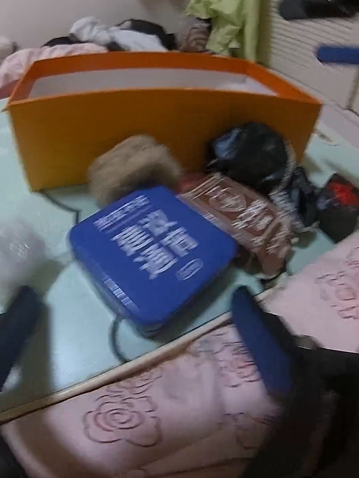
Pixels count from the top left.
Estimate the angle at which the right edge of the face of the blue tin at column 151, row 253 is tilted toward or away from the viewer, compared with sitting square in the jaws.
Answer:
0°
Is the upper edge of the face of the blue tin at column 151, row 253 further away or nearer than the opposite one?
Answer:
further away
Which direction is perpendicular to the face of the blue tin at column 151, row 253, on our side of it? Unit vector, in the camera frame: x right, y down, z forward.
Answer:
x=0.15, y=-0.58, z=-0.80
